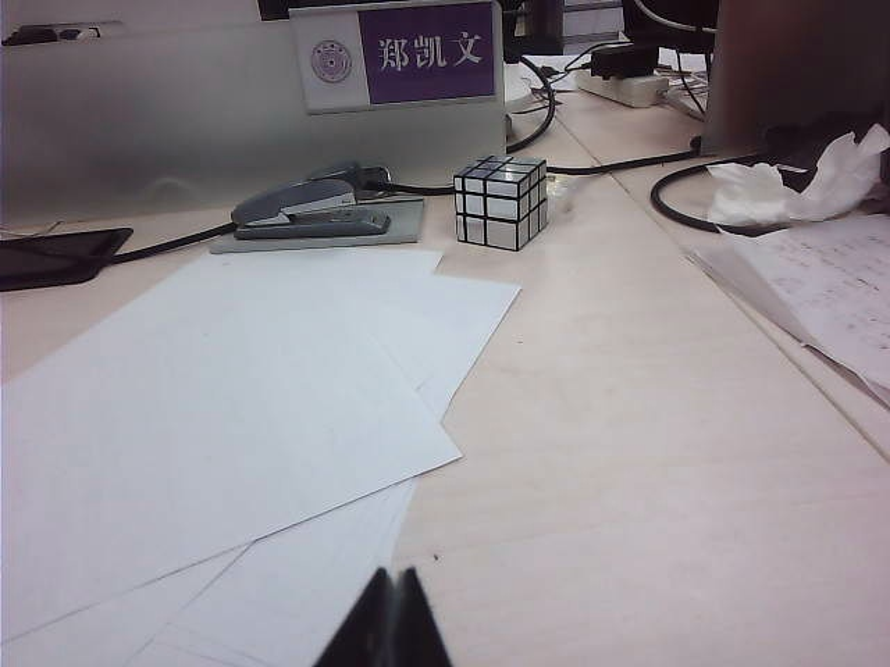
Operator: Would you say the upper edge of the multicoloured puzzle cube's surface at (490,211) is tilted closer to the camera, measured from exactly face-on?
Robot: yes
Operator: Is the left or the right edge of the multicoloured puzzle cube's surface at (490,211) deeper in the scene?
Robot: left
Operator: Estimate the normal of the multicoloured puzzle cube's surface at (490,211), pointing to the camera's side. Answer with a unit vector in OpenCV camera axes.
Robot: (-0.52, 0.47, -0.71)
